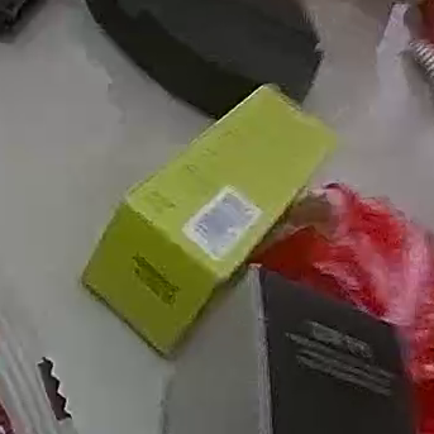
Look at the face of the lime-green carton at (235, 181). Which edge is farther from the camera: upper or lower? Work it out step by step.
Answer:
Normal (right, down, forward): x=0.45, y=-0.69, z=-0.56
Result: the upper edge
